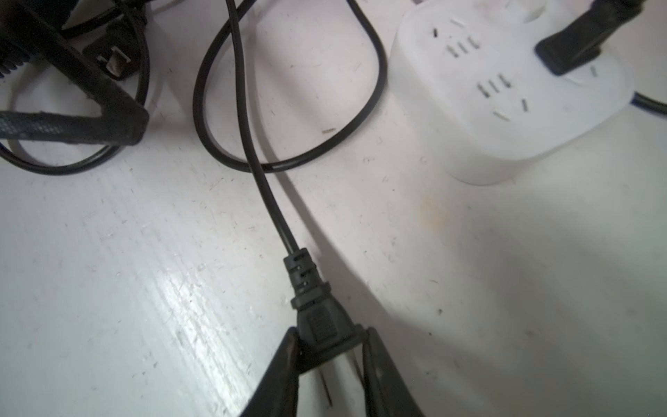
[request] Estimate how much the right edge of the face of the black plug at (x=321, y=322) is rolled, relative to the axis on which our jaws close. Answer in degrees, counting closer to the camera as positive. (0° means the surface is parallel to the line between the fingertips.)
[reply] 1
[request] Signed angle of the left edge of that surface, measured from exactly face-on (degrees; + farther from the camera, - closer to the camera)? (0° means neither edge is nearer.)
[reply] 3
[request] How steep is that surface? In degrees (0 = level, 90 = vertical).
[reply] 6 deg
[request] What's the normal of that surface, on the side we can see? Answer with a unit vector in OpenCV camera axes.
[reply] (-0.01, -0.39, -0.92)
